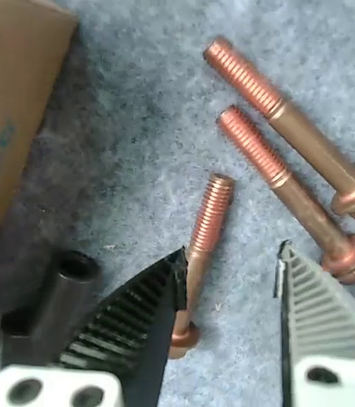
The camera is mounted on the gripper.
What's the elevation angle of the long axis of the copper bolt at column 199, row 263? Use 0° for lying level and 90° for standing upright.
0°
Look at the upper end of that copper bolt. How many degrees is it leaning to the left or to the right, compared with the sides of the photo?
13° to the right
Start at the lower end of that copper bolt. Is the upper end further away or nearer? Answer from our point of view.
Nearer
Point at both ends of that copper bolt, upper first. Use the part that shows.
column 219, row 174 and column 177, row 359
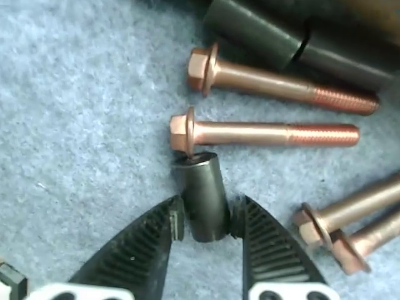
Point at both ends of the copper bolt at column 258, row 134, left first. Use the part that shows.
column 169, row 131 and column 359, row 137
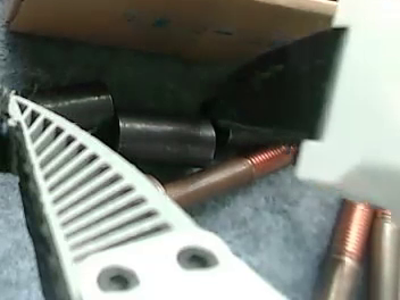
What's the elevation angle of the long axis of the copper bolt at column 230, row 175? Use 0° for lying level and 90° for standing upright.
6°
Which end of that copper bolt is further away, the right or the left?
The right end
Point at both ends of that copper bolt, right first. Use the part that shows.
column 296, row 149 and column 168, row 199
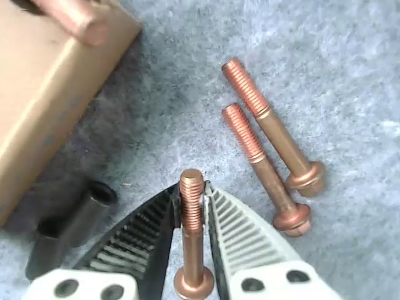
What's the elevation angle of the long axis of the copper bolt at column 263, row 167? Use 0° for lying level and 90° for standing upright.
2°
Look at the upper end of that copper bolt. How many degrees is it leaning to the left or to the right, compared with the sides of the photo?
30° to the left
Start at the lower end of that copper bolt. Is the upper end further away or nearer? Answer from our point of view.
Nearer
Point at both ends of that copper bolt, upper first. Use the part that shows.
column 228, row 106 and column 301, row 234
